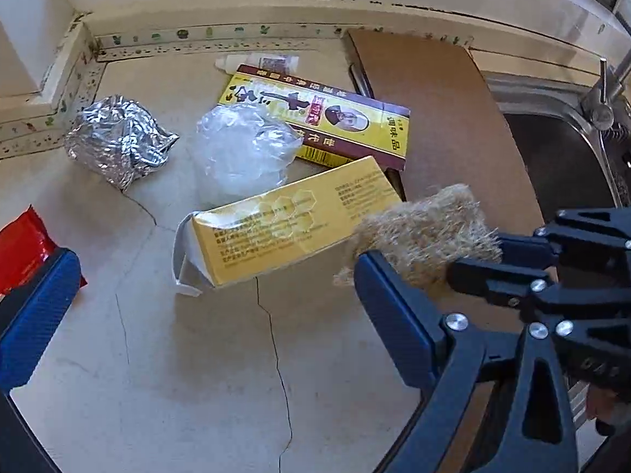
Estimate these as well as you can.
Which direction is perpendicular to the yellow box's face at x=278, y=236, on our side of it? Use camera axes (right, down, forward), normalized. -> (0.26, -0.27, -0.93)
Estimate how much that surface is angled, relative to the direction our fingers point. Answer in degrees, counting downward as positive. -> -45
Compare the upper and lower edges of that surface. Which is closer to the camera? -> The lower edge
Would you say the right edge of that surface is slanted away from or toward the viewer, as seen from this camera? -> Away from the viewer
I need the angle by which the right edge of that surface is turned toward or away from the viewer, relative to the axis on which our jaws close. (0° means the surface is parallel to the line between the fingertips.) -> Toward the viewer by 1 degree
